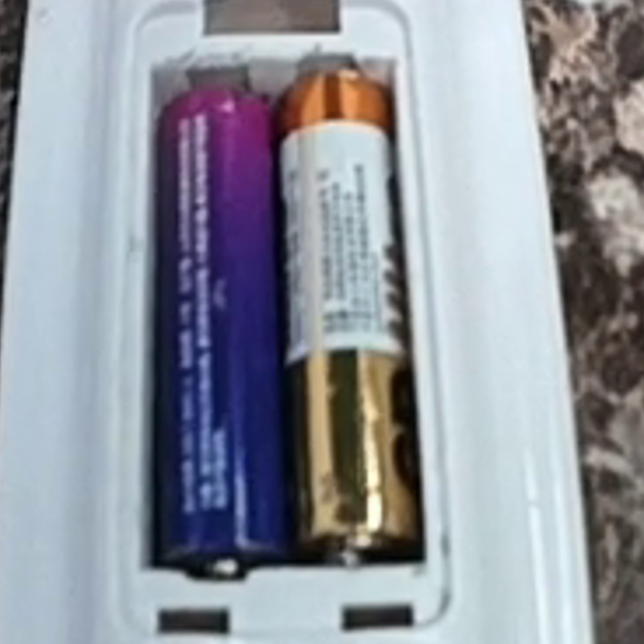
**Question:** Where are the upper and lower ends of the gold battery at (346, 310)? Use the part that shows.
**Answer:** (329, 60) and (360, 560)

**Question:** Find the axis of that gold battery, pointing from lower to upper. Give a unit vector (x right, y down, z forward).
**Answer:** (-0.05, -0.92, 0.39)

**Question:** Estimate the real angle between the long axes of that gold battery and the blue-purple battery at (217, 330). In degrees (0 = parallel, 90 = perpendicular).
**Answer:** 1°

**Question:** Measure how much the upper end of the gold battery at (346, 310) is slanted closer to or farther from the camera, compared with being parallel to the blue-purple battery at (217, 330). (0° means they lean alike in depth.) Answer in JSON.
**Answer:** {"direction": "none", "degrees": 0}

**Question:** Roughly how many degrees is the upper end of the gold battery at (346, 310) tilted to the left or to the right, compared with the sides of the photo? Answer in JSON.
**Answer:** {"direction": "left", "degrees": 4}

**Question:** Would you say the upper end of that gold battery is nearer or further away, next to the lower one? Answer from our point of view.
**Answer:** further away

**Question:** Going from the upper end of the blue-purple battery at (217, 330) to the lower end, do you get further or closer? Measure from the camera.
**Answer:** closer

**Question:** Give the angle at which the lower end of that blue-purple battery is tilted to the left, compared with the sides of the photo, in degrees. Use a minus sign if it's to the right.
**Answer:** 0

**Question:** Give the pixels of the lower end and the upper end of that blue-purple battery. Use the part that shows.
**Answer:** (218, 576) and (218, 85)

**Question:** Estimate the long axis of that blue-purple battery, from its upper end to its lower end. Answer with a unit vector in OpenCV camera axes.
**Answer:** (0.03, 0.92, -0.39)

